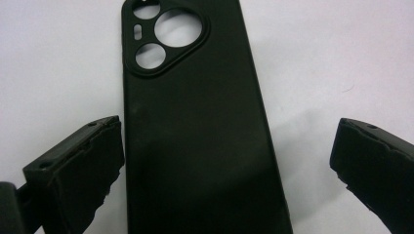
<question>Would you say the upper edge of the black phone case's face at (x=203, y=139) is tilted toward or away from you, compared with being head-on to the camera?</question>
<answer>away</answer>
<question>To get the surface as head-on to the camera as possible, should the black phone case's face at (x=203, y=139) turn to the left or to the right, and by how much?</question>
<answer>turn it 1 degree right</answer>
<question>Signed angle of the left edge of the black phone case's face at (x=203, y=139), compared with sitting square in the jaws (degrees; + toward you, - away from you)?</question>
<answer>0</answer>
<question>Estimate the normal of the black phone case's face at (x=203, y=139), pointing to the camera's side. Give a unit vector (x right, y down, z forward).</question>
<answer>(0.00, -0.28, -0.96)</answer>
